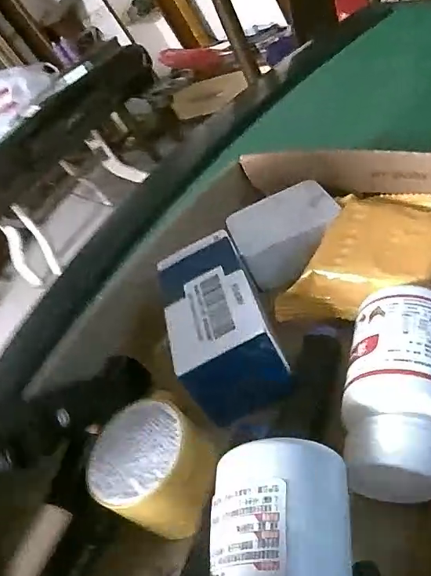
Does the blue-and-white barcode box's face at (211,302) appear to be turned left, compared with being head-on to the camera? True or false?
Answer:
True
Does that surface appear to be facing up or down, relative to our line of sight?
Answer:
Up
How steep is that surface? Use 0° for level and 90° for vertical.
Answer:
3°
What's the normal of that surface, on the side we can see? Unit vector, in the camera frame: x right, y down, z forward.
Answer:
[-0.41, -0.71, -0.58]
